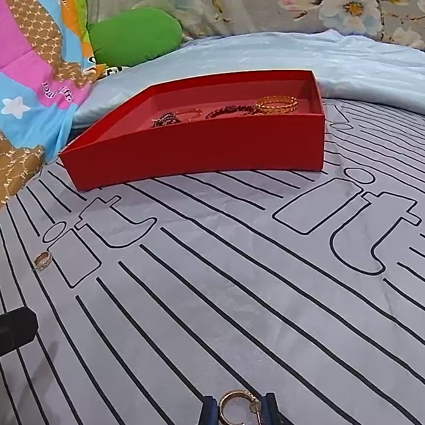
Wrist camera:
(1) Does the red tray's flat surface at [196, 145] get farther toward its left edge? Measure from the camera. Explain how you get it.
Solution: Normal (right, down, forward): [-0.20, 0.64, -0.75]
Result: Yes.
